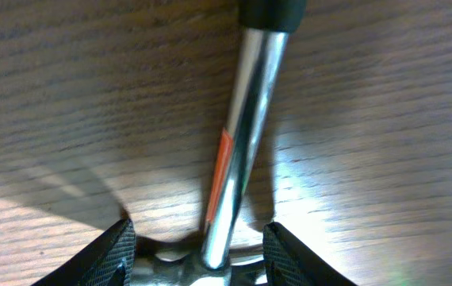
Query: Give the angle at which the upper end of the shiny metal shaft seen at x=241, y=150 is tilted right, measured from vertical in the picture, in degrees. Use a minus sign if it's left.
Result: 13
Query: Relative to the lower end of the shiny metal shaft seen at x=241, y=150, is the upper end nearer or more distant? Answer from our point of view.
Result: nearer
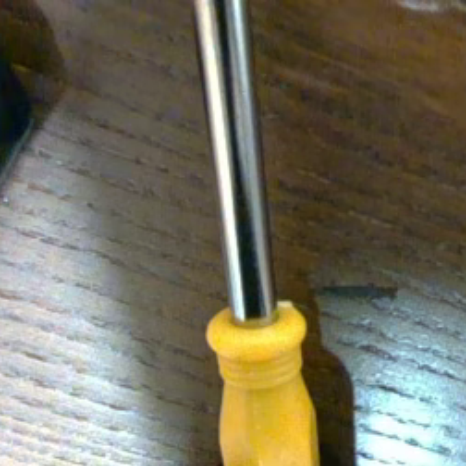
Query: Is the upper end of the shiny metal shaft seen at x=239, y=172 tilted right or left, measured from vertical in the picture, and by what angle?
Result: left by 7°
